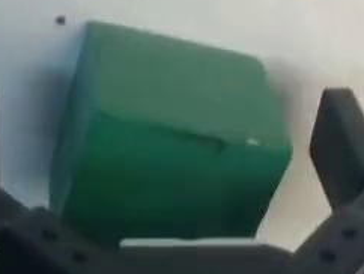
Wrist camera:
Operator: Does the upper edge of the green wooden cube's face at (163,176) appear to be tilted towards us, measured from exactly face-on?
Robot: yes
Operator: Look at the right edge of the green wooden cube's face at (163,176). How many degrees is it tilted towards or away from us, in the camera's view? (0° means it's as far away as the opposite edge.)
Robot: away by 5°
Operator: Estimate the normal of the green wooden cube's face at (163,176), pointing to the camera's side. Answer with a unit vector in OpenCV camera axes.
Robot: [0.08, 0.54, -0.84]
